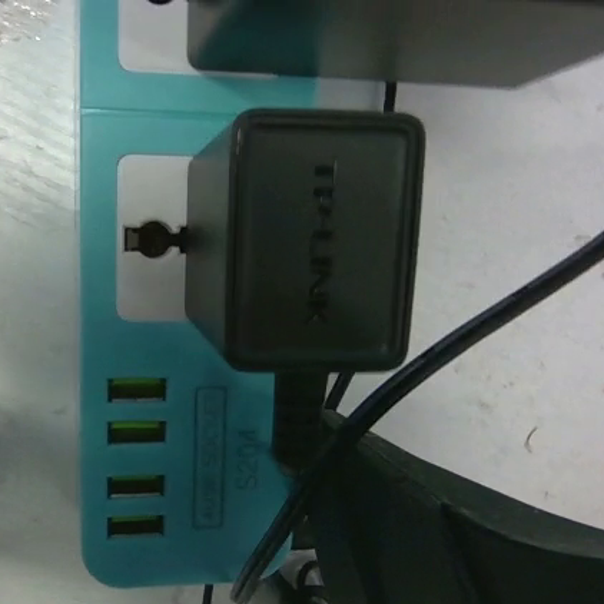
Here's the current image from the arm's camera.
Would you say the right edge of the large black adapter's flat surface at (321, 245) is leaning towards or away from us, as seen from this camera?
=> Away
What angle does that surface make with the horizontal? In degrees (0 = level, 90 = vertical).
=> 4°
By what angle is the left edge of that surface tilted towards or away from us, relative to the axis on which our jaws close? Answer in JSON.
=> {"direction": "towards", "degrees": 3}
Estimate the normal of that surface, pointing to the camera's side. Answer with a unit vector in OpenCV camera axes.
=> (0.30, 0.11, -0.95)
